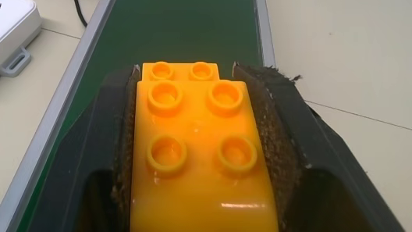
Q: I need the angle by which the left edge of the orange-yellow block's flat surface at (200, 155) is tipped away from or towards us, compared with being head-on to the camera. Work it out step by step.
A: Normal (right, down, forward): (0.08, -0.57, -0.82)
Result: 4° towards
